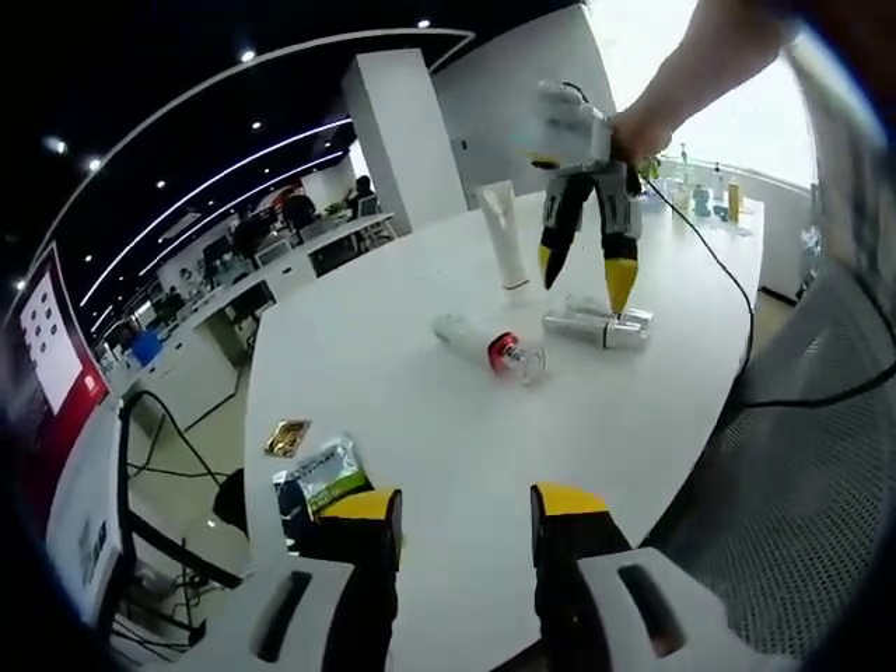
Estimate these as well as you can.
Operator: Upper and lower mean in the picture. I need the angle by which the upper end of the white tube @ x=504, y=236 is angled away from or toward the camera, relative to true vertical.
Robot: Away from the camera by 2 degrees.
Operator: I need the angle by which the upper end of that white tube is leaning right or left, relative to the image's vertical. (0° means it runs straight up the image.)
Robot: Left by 14 degrees.
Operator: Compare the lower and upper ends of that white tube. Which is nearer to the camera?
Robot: The upper end.
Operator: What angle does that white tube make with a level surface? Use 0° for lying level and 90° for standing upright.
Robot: 87 degrees.
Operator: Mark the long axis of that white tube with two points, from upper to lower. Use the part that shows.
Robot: x=490, y=184 and x=516, y=289
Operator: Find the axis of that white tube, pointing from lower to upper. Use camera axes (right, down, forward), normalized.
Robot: x=-0.30, y=-0.82, z=-0.48
